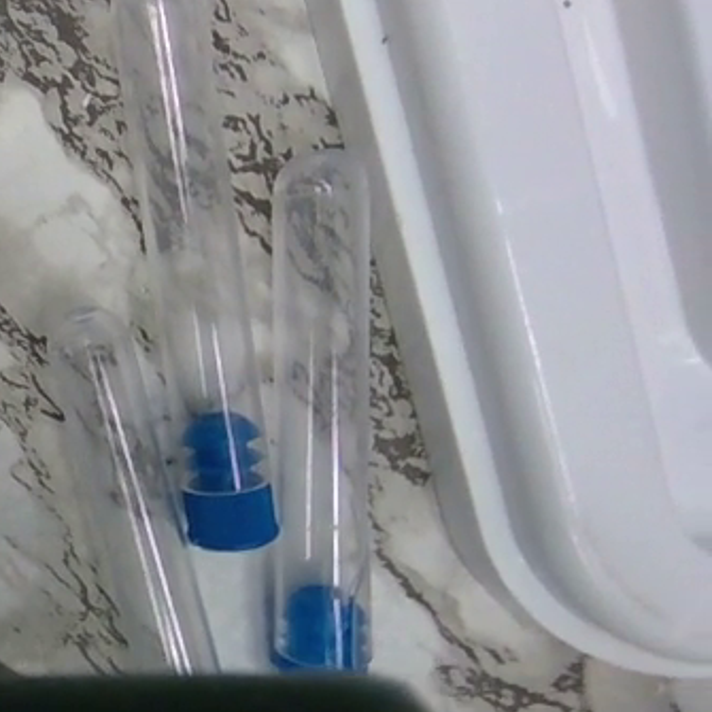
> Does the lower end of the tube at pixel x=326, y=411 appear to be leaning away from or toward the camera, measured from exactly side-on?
away
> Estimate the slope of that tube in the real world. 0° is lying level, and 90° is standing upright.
1°
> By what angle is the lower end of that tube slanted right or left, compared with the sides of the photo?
0°
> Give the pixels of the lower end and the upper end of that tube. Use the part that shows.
x=327, y=674 and x=323, y=152
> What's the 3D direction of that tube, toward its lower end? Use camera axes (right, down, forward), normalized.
x=0.01, y=0.99, z=0.15
